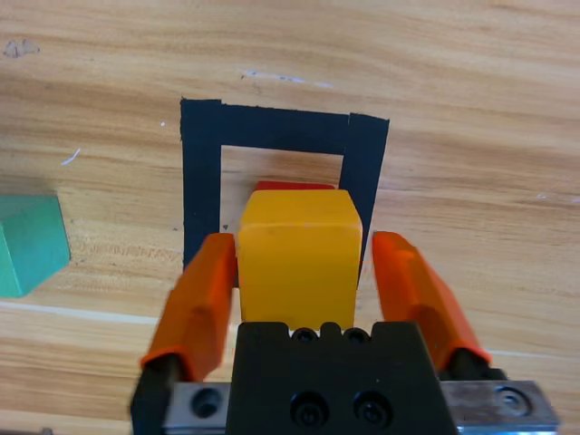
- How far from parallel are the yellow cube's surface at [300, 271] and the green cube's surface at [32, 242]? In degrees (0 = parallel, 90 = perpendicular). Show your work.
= Normal (right, down, forward): x=0.03, y=0.39, z=-0.92
Other normal: x=1.00, y=0.00, z=-0.01
Result: 88 degrees.
